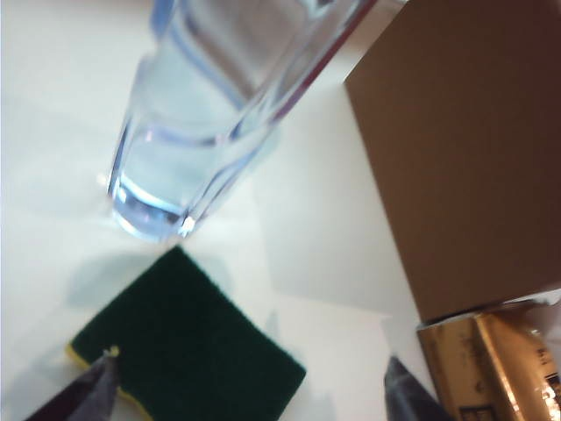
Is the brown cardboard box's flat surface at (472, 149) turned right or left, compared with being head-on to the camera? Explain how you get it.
Normal (right, down, forward): [-0.88, 0.03, -0.47]
Result: left

